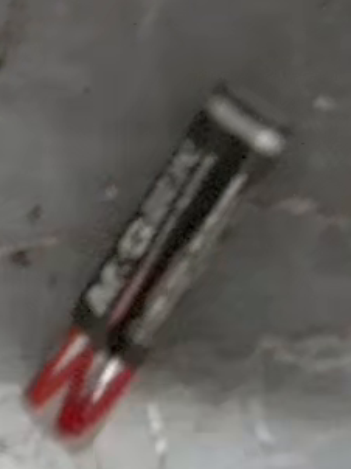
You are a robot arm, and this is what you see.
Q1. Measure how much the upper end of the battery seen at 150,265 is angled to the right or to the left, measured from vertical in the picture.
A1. 31 deg right

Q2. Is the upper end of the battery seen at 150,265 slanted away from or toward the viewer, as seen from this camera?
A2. Toward

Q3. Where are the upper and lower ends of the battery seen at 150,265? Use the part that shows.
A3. 249,103 and 50,429

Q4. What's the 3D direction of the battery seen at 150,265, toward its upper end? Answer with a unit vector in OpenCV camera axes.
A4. (0.54, -0.83, -0.13)

